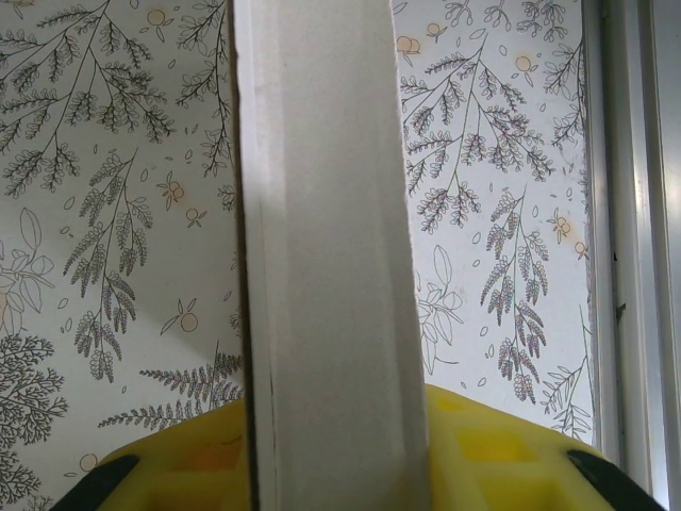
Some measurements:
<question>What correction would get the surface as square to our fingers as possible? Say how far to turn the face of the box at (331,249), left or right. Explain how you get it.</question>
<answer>Normal (right, down, forward): [0.16, -0.15, -0.98]
Fingers: [0.01, -0.43, 0.90]
Result: Turn it left by 12 deg.</answer>
